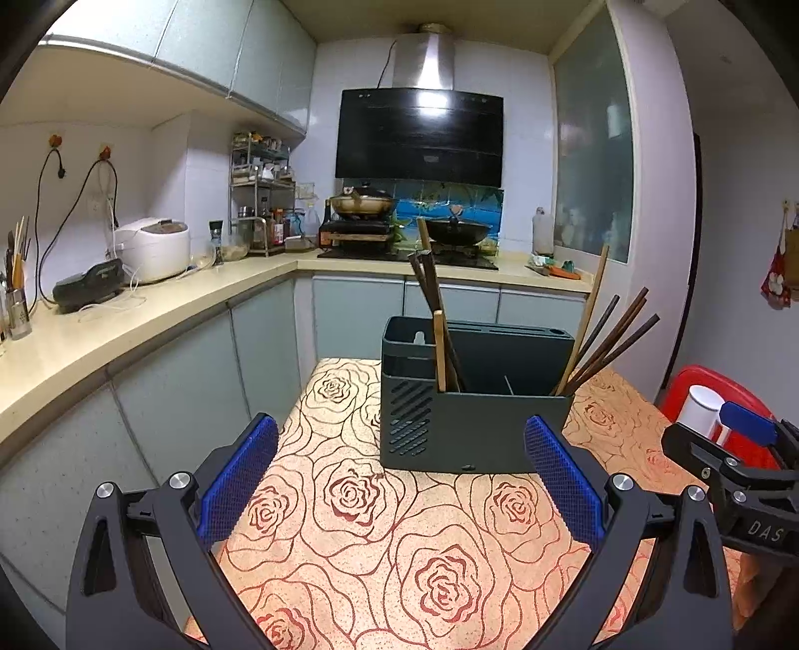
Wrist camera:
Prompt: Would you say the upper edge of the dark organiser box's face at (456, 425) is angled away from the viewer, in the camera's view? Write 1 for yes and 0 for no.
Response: 0

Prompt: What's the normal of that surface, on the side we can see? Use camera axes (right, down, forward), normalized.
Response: (-0.11, 0.33, -0.94)

